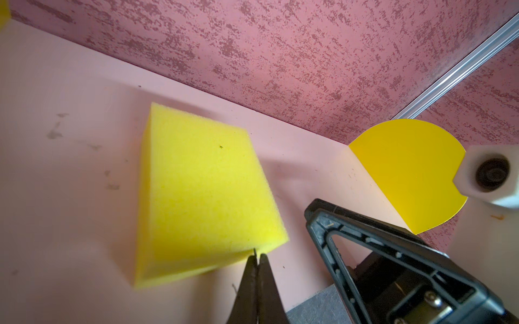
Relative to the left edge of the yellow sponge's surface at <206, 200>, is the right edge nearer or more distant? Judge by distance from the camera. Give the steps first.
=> Normal (right, down, forward): x=0.56, y=-0.57, z=-0.60
Result: More distant.
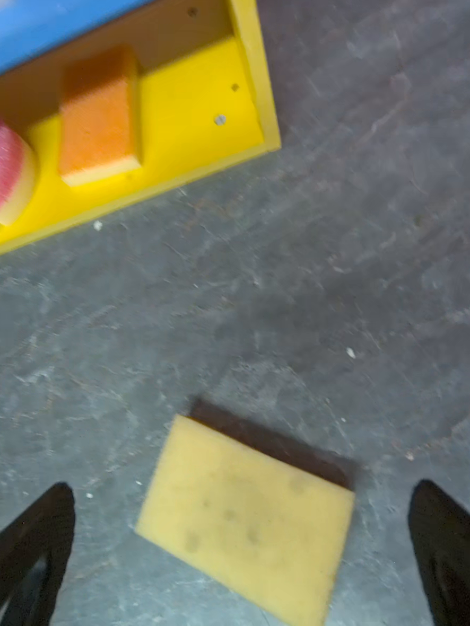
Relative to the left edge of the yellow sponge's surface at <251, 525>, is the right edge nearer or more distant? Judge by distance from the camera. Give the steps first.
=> Normal (right, down, forward): x=-0.27, y=-0.23, z=-0.93
Result: Nearer.
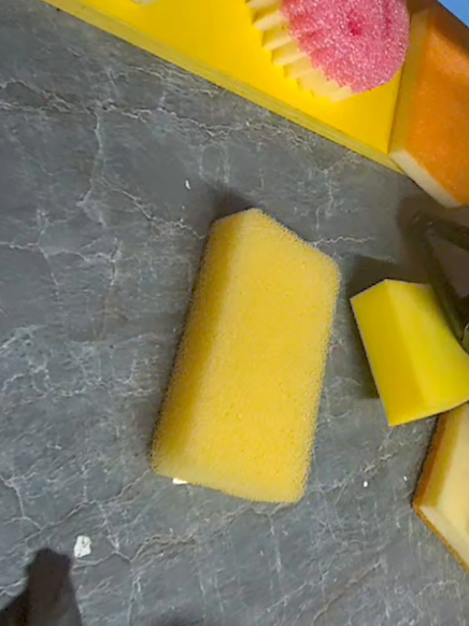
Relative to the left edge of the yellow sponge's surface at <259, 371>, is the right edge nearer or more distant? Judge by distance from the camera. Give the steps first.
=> Normal (right, down, forward): x=0.64, y=-0.11, z=-0.76
Result: More distant.
